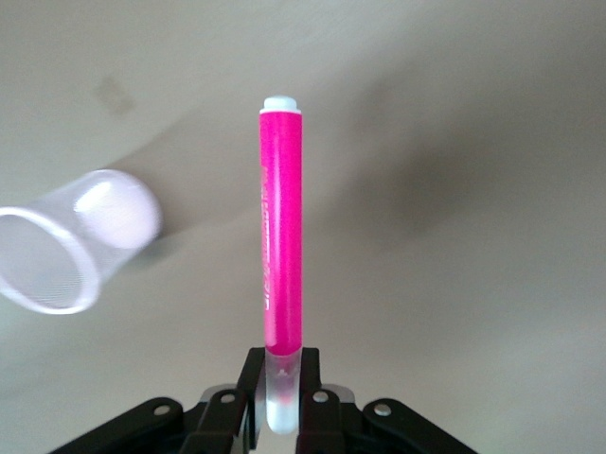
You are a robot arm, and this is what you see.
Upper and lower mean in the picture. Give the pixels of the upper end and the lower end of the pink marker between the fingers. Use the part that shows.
(279, 96) and (286, 432)
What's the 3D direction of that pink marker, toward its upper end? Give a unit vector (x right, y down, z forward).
x=0.00, y=-0.98, z=-0.22
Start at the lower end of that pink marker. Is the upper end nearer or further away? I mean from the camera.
Nearer
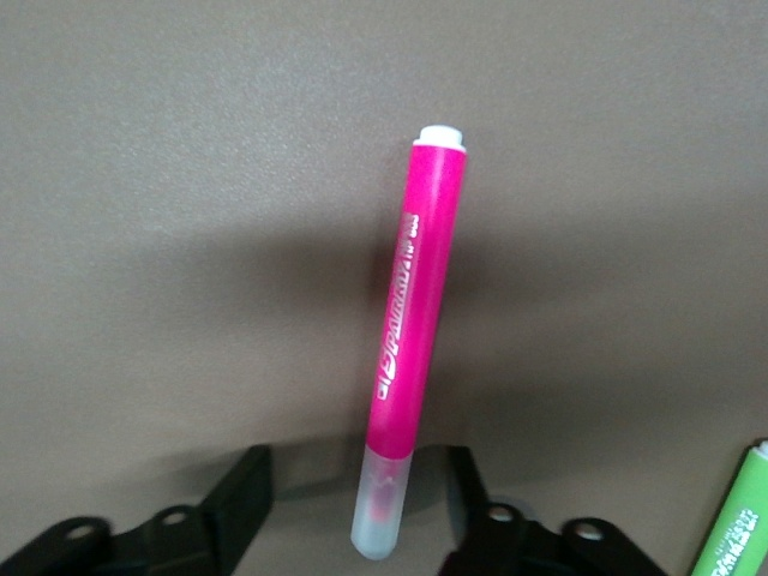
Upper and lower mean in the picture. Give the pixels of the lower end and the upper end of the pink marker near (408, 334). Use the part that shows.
(369, 558) and (443, 126)
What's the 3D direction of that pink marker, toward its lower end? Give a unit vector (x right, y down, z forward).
x=-0.15, y=0.96, z=0.23
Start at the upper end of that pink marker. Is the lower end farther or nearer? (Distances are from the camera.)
Farther
